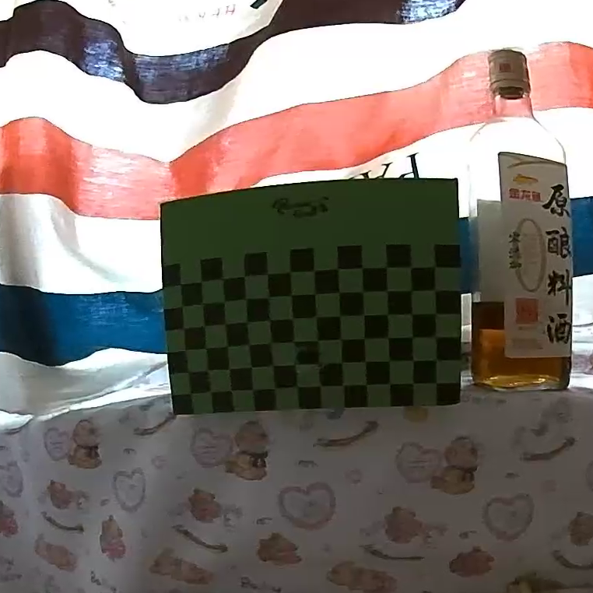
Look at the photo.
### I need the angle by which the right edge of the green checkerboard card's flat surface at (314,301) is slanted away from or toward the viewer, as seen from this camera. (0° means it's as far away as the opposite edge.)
toward the viewer by 7 degrees

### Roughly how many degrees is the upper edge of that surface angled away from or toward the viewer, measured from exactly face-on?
toward the viewer by 1 degree

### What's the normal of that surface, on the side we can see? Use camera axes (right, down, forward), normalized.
x=-0.16, y=0.00, z=-0.99

